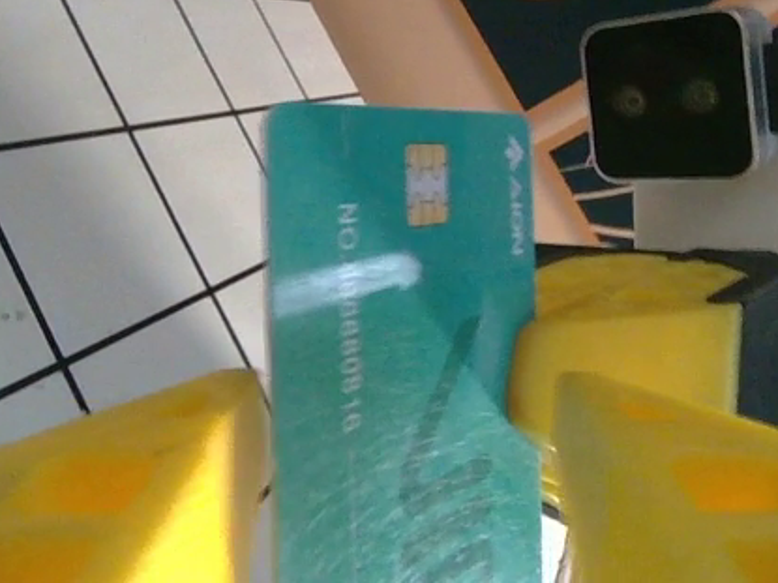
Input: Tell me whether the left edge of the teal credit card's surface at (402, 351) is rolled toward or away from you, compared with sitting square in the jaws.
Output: Toward.
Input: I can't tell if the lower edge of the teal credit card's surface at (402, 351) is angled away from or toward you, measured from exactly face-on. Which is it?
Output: Away.
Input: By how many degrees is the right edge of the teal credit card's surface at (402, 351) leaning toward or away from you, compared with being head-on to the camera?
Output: 44° away.
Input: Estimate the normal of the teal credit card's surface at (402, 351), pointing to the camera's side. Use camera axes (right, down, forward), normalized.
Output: (0.67, 0.12, -0.73)
